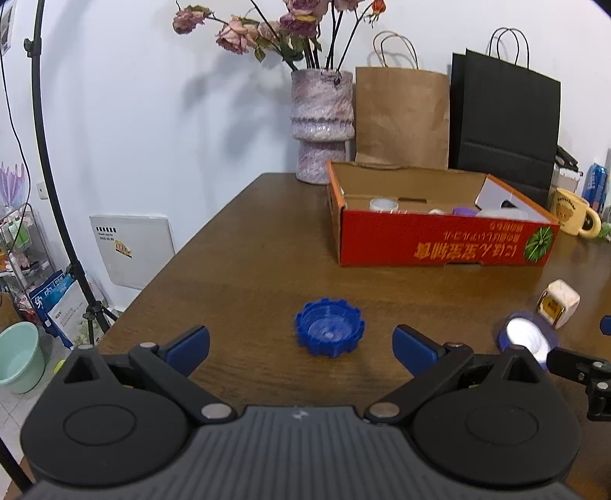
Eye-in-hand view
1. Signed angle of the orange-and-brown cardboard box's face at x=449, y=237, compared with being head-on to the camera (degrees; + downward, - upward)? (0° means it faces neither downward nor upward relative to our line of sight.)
34
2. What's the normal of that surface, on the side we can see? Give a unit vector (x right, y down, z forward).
(-0.01, 0.55, -0.83)
